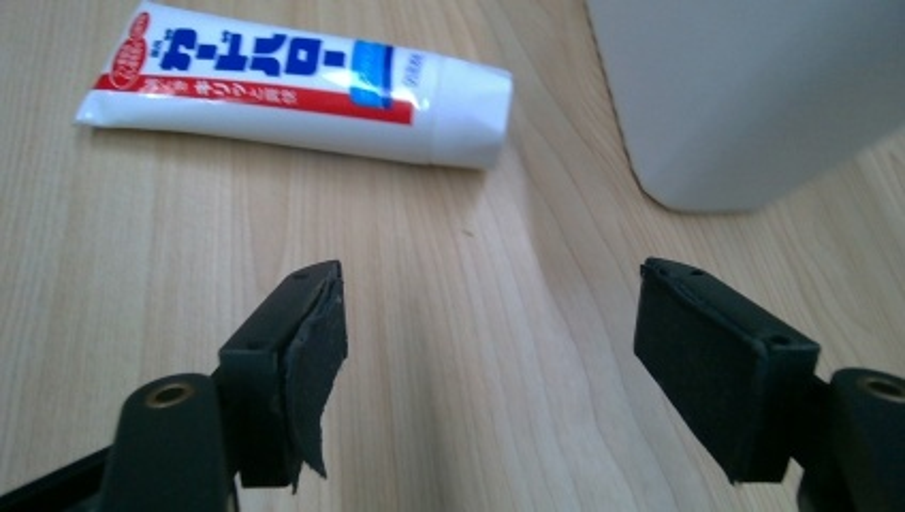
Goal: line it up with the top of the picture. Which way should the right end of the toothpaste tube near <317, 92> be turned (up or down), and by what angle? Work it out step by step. Ends: right <507, 122>; left <70, 53>
Result: Turn it 9 deg up.
